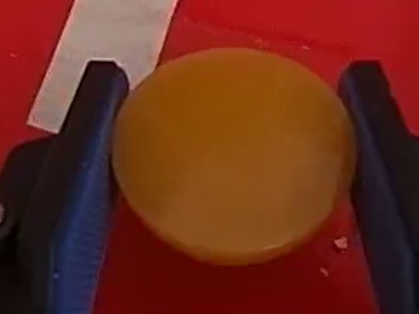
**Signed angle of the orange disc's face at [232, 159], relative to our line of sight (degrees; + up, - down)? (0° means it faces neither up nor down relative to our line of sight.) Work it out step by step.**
Normal (right, down, forward): (0.03, -0.27, -0.96)
Result: 16

